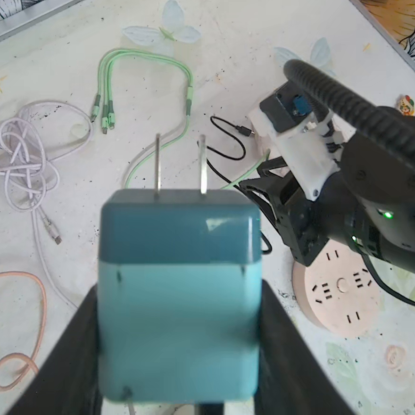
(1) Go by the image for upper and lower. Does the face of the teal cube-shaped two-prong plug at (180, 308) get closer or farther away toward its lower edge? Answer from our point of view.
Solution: farther away
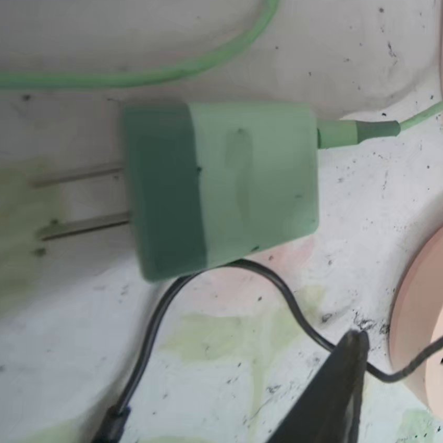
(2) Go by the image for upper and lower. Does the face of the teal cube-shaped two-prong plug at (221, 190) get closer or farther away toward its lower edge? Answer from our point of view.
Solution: farther away
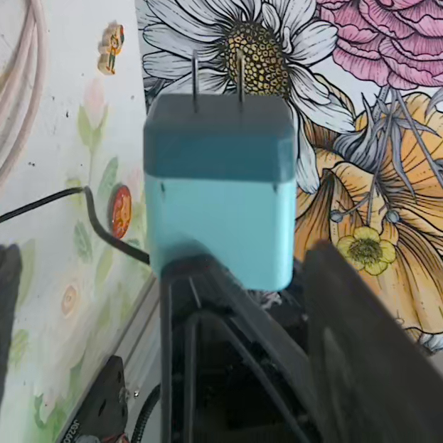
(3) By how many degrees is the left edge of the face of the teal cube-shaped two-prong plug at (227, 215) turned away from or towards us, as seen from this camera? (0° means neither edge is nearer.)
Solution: 2 deg towards
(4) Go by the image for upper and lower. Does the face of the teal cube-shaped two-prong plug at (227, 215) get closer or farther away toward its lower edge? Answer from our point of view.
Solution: farther away
